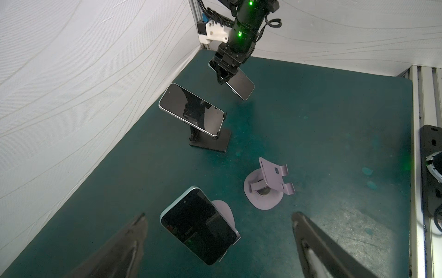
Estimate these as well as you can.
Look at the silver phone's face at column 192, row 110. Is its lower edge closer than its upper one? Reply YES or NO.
YES

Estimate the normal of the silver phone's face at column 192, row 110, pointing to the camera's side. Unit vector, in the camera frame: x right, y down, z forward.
x=0.42, y=-0.30, z=-0.86

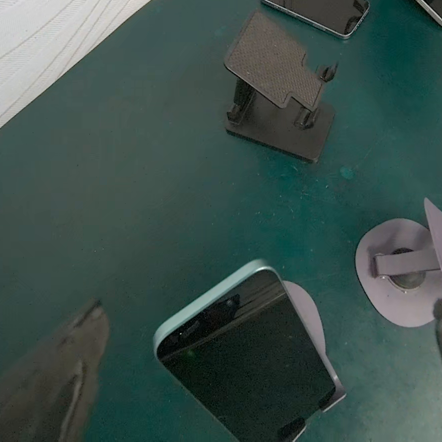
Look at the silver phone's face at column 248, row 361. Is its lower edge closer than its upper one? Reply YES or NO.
NO

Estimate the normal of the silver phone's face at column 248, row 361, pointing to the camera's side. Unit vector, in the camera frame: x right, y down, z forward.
x=0.28, y=0.55, z=-0.79

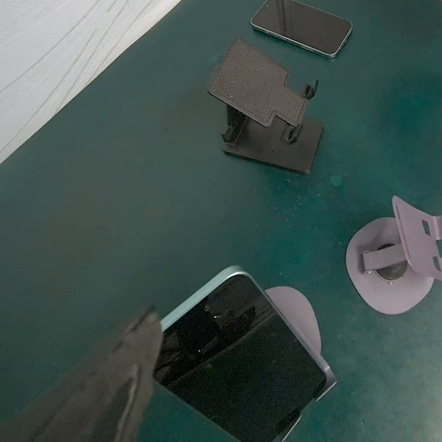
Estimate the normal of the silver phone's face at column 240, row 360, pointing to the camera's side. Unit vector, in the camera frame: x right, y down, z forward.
x=0.26, y=0.48, z=-0.84

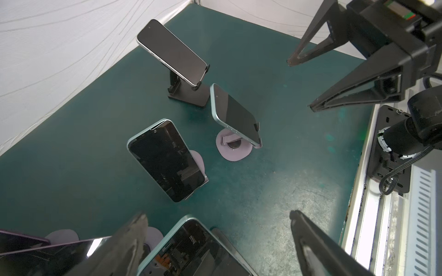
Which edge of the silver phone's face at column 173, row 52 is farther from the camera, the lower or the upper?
The upper edge.

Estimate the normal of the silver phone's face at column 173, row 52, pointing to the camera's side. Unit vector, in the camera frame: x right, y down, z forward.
x=0.55, y=-0.16, z=-0.82

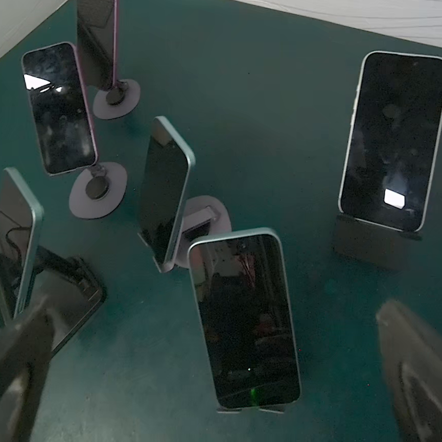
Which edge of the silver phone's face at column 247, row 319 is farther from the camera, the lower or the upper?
The lower edge.

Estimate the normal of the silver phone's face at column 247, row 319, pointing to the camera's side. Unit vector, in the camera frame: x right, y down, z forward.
x=-0.02, y=0.45, z=-0.89

